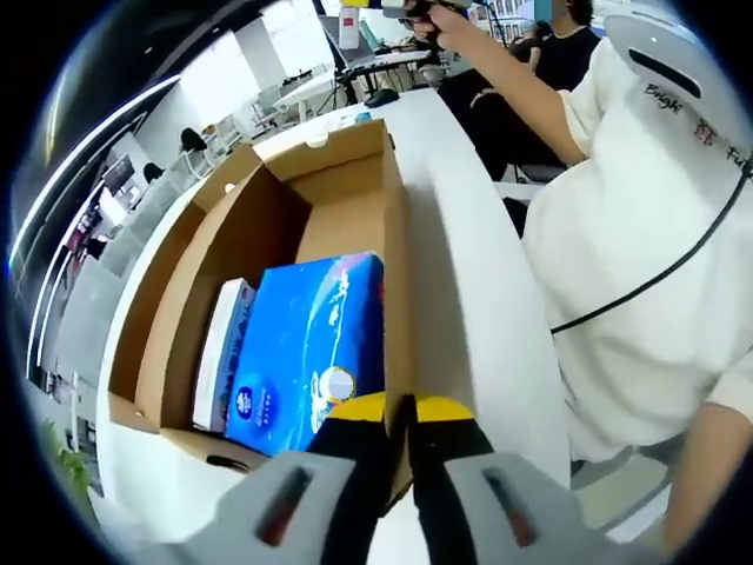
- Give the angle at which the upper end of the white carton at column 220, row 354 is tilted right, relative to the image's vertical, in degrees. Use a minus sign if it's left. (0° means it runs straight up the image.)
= 13
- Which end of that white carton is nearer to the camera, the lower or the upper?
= lower
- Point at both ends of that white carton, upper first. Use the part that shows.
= column 243, row 279 and column 207, row 430
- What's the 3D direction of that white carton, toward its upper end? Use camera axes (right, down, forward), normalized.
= (0.06, -0.83, 0.56)
